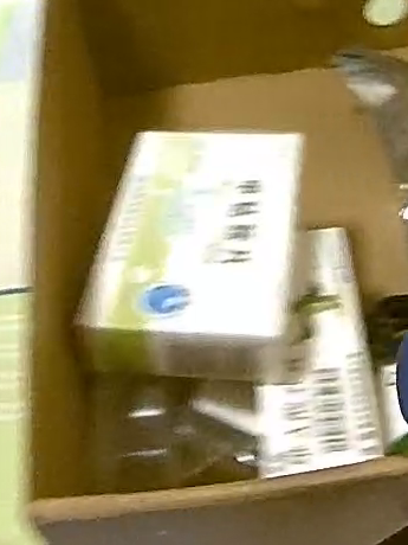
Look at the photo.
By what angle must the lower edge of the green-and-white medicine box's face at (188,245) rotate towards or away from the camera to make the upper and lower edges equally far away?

turn it 48 deg away from the camera

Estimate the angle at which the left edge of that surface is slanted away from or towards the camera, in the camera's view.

7 deg away

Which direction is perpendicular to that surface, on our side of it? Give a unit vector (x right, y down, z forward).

[-0.07, -0.72, -0.69]

